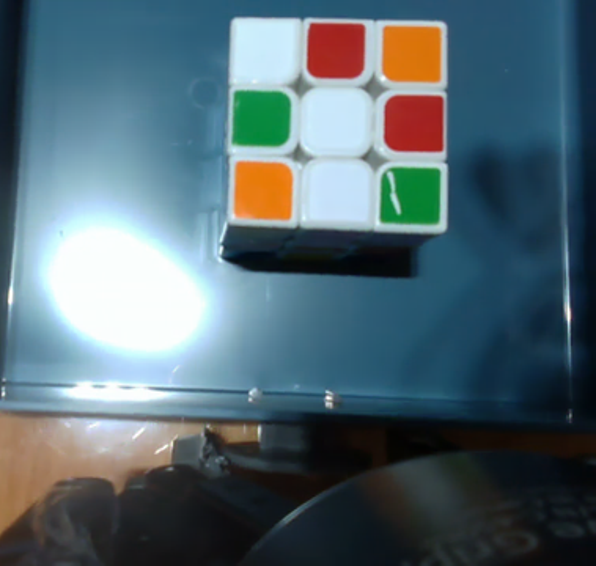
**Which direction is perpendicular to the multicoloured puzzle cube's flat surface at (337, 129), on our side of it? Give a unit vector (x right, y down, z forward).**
(0.14, -0.11, -0.98)

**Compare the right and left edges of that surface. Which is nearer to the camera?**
left

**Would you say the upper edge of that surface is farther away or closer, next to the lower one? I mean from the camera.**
farther away

